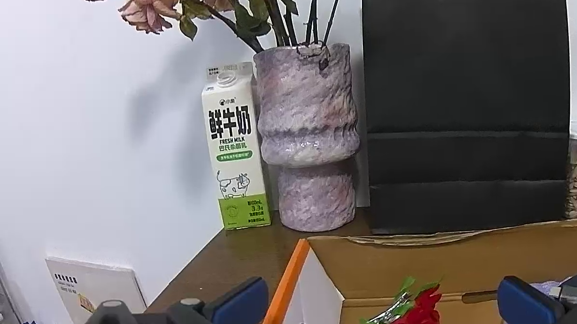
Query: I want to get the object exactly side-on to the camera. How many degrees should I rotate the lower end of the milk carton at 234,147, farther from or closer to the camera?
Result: turn it closer to the camera by 7 degrees
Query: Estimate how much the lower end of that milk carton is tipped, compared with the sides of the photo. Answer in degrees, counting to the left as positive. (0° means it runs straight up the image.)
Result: -11
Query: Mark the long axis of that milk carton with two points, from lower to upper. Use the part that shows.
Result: 251,227 and 221,66
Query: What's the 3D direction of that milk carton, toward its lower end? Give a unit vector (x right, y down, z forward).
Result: x=0.18, y=0.97, z=0.19
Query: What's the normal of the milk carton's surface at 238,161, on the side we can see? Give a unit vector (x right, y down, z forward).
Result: x=-0.06, y=0.21, z=-0.97
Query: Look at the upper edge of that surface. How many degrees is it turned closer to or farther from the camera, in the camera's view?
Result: closer by 13 degrees
